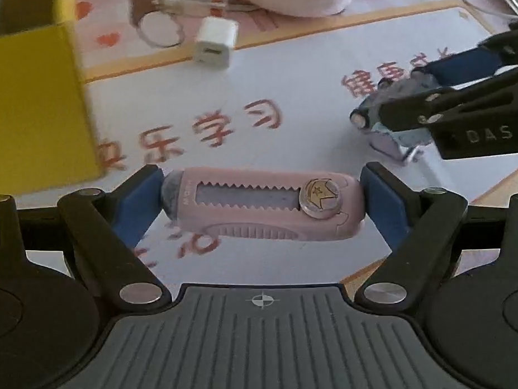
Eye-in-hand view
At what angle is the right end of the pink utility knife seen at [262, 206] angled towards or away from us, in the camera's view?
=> 6 degrees towards.
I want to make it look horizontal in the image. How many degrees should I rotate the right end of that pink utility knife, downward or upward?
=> Turn it 3 degrees up.
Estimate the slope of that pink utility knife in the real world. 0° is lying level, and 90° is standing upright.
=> 13 degrees.
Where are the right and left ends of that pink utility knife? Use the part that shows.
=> [365, 208] and [160, 197]
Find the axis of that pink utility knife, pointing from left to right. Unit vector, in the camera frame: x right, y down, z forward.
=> (0.99, 0.05, -0.11)
